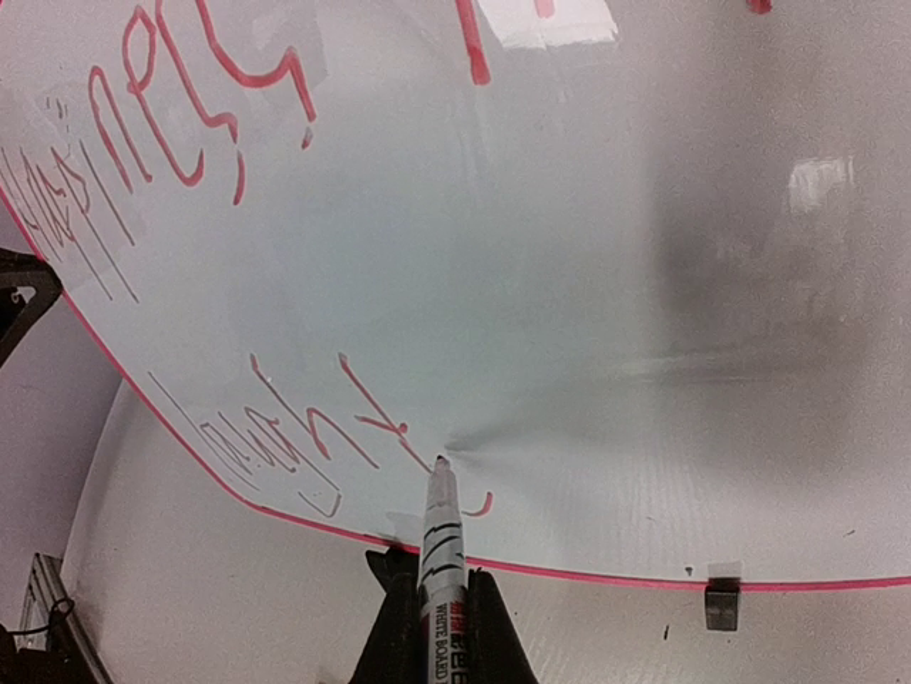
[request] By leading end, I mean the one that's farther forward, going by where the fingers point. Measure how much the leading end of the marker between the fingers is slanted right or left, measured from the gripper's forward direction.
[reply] 1 degree left
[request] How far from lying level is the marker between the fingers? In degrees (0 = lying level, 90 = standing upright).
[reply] 43 degrees
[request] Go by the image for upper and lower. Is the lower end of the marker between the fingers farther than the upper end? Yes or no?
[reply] no
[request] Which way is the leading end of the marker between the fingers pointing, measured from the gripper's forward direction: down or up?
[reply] down
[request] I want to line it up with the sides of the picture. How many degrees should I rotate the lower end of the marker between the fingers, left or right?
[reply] 0 degrees
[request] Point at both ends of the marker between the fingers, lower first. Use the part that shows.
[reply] [443, 683] and [442, 456]
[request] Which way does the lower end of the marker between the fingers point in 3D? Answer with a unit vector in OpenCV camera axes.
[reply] x=0.03, y=0.19, z=-0.98
